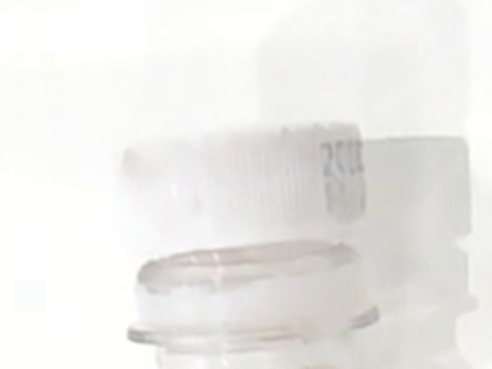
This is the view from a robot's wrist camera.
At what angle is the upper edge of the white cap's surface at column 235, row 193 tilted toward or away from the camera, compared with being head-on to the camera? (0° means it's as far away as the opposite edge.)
toward by 4°
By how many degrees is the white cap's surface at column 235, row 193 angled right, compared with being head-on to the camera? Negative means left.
-24
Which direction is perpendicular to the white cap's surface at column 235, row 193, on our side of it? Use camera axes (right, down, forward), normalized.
[-0.40, 0.06, -0.92]
